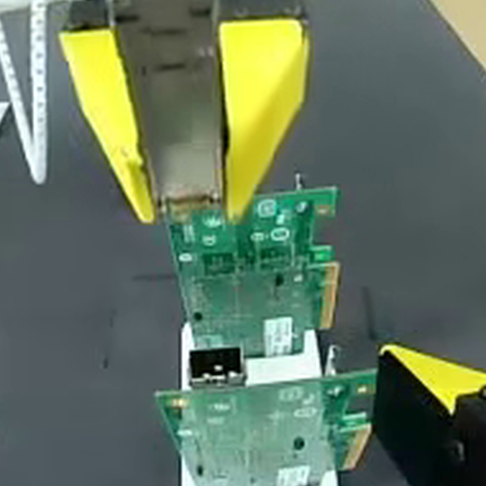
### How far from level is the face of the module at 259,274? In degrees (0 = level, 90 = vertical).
90°.

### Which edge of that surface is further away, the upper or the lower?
The lower edge.

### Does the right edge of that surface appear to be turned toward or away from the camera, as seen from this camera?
Away from the camera.

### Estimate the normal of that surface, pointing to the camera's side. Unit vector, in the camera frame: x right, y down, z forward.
x=0.10, y=0.75, z=-0.65

